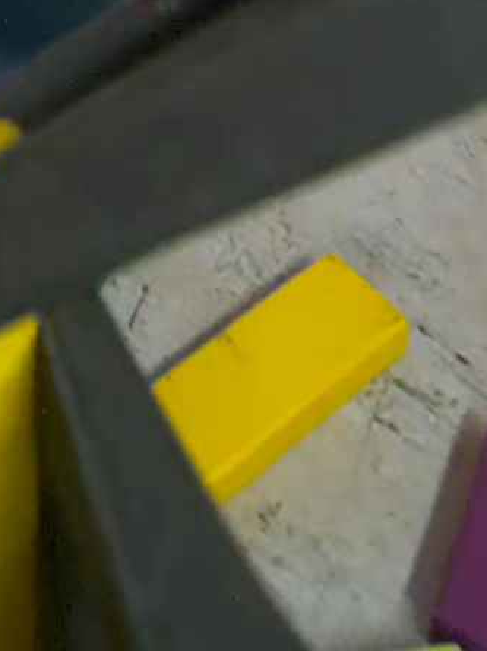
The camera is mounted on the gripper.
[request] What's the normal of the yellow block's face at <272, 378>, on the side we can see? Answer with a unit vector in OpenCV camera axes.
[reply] [0.07, -0.57, -0.82]
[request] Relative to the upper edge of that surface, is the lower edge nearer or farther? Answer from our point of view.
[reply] nearer
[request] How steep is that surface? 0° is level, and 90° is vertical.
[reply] 1°
